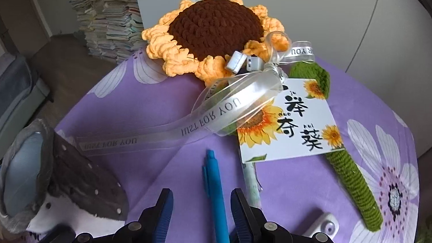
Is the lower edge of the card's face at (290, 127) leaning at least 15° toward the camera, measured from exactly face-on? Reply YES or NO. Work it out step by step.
Normal (right, down, forward): [-0.02, -0.49, -0.87]
Result: YES

